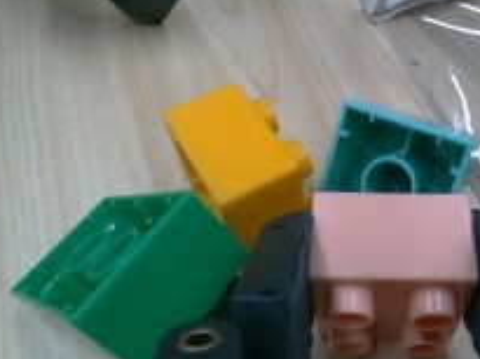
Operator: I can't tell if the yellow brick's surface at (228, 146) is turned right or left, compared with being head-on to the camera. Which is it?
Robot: left
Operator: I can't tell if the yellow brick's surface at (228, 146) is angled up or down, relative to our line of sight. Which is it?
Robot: up
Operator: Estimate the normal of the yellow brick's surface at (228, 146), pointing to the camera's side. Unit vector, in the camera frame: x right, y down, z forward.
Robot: (-0.22, -0.59, -0.78)
